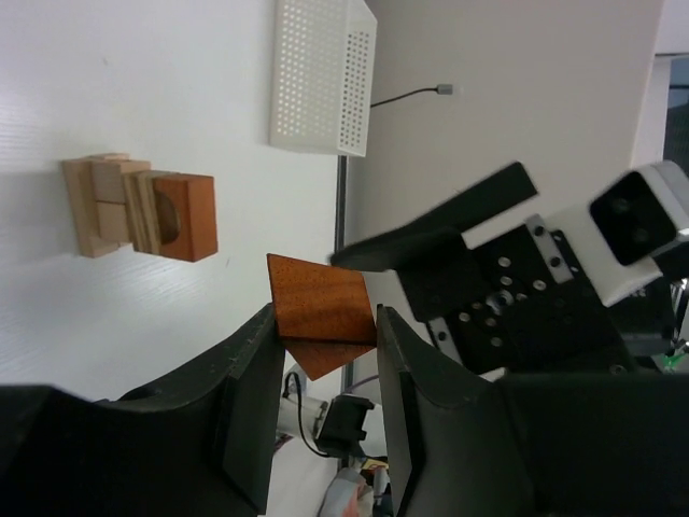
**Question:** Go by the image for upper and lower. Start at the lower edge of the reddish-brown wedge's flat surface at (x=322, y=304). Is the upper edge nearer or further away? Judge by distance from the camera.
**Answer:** further away

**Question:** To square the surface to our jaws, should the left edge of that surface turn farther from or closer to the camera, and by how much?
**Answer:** turn it farther from the camera by 30 deg

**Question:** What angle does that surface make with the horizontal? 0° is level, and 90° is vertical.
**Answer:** 51 deg

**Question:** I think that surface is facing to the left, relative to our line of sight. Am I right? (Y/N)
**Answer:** N

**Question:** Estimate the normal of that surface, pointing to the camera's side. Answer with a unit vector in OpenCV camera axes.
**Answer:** x=0.49, y=-0.51, z=-0.71

